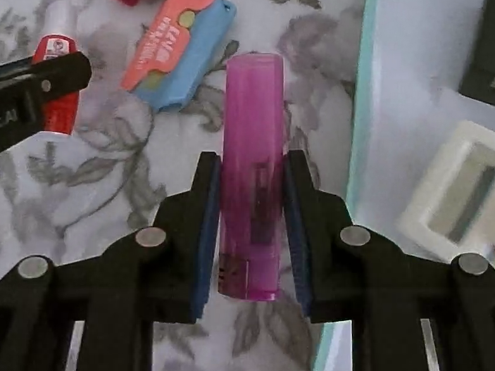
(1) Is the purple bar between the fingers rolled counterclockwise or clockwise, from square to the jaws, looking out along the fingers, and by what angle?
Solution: Clockwise by 2°
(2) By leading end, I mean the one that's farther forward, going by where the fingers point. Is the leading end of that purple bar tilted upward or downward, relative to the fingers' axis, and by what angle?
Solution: Upward by 54°
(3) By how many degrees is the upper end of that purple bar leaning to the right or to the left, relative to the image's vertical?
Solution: To the right by 2°
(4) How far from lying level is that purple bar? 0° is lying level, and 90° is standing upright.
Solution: 2°
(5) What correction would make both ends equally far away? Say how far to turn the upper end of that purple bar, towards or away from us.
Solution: Turn it towards us by 4°
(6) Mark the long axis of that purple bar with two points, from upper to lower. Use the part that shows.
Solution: (256, 53) and (248, 300)
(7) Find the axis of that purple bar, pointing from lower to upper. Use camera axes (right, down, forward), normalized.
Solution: [0.04, -1.00, 0.04]
